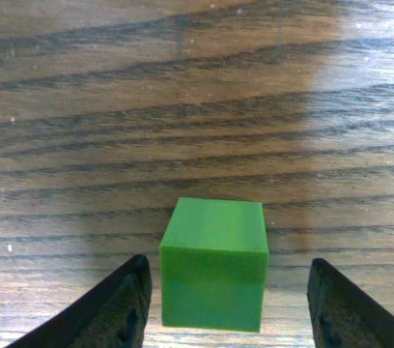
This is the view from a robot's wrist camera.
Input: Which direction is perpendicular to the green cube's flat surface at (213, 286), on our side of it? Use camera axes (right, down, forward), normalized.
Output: [-0.12, 0.31, -0.94]
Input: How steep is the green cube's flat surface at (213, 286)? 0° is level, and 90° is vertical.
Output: 3°
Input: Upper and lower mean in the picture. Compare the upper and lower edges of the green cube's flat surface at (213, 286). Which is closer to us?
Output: the upper edge
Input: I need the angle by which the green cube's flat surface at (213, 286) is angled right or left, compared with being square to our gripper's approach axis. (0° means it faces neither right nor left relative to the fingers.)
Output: 1° left
